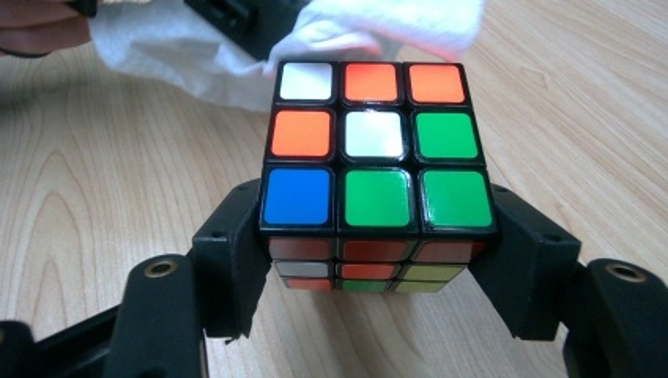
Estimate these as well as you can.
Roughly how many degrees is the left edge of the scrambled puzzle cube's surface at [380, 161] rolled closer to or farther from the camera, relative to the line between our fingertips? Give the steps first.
Normal (right, down, forward): (0.00, -0.47, -0.89)
Line between the fingertips: (1.00, 0.01, 0.01)
Result: Farther from the camera by 1 degree.
